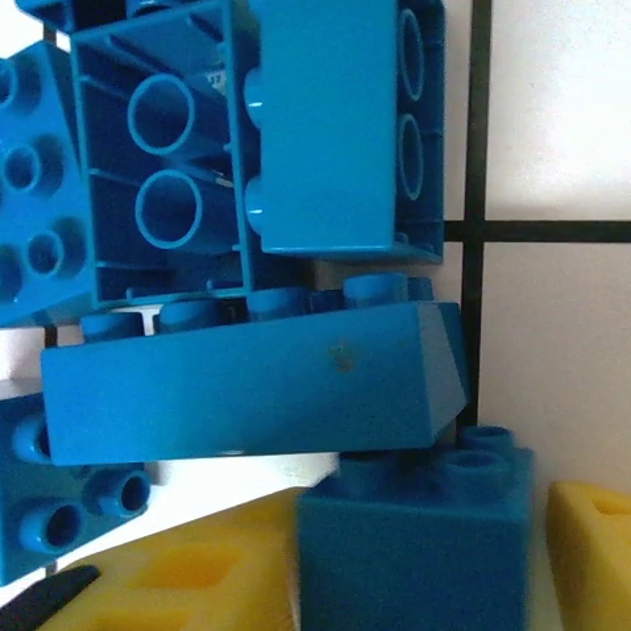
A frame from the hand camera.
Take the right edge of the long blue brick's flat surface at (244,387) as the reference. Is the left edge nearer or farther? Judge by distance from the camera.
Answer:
farther
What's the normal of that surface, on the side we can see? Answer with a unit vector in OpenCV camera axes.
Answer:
(-0.42, 0.05, -0.91)
